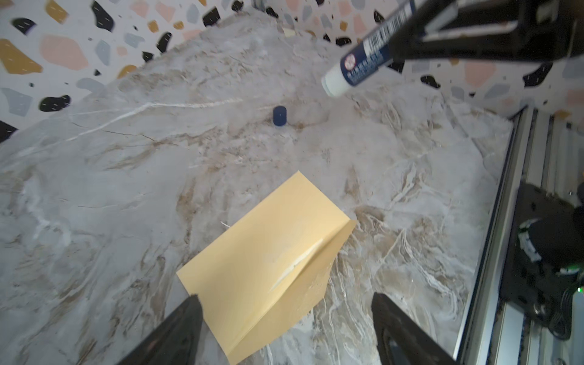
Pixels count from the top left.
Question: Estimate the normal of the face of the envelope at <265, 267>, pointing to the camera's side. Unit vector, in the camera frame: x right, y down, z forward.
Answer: [0.05, -0.51, -0.86]

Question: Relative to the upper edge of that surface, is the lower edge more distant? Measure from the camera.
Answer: no

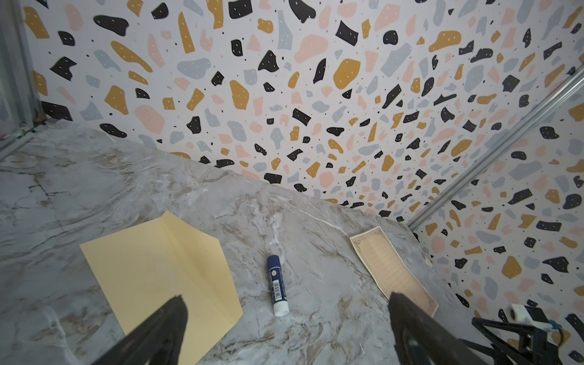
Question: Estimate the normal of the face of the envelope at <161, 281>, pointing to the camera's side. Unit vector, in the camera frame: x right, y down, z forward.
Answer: [0.45, -0.73, -0.51]

